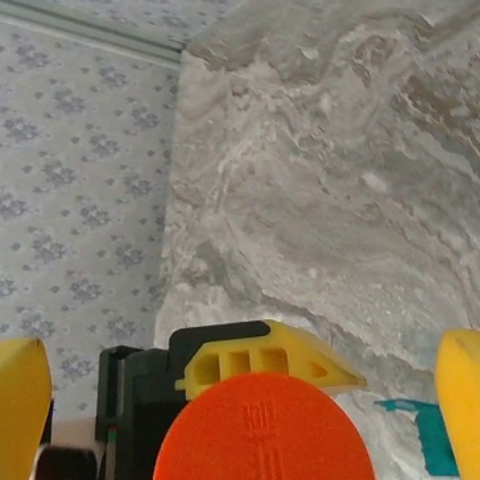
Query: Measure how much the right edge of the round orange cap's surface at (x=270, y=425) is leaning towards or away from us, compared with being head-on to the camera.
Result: 4° away
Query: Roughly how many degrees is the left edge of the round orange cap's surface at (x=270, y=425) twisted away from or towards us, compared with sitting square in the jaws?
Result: 1° towards
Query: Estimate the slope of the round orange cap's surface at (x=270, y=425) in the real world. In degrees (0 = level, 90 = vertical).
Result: 59°
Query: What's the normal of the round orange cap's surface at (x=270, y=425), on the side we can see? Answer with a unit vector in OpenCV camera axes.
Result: [0.02, -0.40, -0.91]
